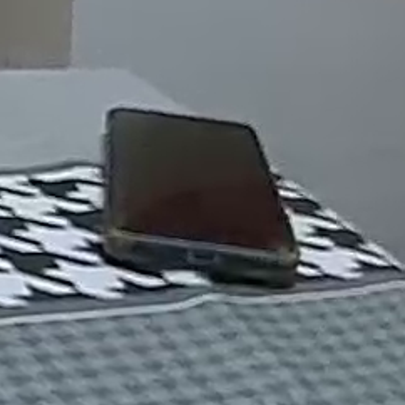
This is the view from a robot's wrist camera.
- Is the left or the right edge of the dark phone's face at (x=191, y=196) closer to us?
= the left edge
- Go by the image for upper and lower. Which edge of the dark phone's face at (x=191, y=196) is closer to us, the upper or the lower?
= the lower edge
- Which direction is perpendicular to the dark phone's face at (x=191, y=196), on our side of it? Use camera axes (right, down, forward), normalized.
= [0.14, -0.91, -0.38]
